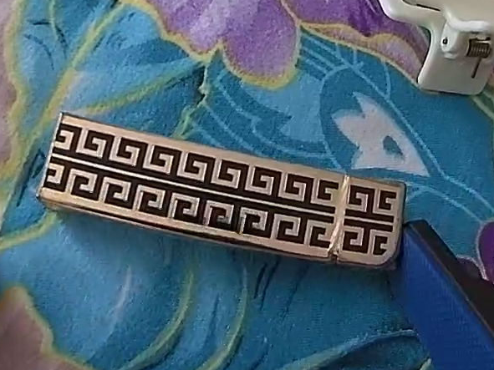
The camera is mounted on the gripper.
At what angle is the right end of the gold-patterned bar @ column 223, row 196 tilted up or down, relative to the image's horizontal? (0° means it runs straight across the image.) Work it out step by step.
Ends: right column 401, row 232; left column 48, row 150
Result: 13° down
